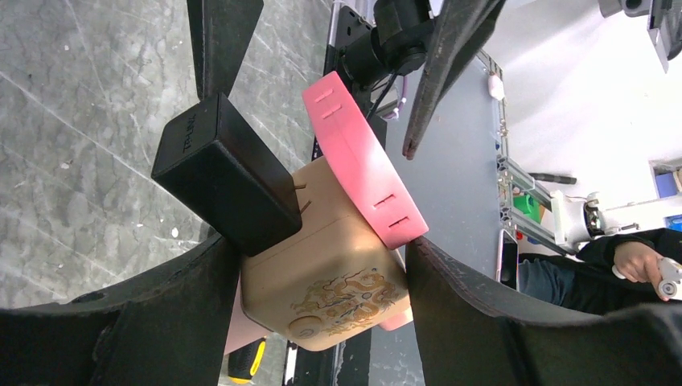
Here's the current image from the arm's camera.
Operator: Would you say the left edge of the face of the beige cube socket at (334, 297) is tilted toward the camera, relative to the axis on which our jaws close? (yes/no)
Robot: Yes.
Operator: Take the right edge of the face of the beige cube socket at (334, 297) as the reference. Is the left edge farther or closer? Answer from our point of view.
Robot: Closer.
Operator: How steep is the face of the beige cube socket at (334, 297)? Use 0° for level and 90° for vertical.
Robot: 51 deg.
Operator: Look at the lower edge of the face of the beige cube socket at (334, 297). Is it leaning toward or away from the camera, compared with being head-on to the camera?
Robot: Away.
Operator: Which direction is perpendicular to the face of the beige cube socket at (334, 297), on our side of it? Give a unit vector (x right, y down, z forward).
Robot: x=0.18, y=0.49, z=-0.85
